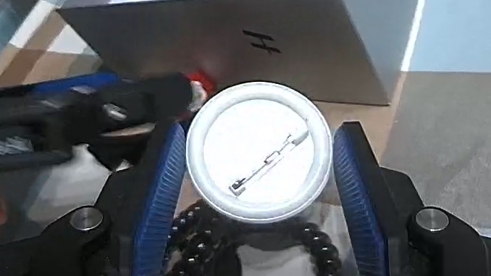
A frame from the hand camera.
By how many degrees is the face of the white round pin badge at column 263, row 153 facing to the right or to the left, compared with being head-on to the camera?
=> 0 degrees
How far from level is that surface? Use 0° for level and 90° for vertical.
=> 34 degrees
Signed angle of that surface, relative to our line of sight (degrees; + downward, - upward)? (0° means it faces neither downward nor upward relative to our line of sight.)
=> -10
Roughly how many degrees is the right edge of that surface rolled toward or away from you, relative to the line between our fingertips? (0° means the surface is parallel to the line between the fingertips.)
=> 0 degrees
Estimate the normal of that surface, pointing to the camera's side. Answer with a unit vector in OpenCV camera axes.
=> [-0.03, -0.21, -0.98]
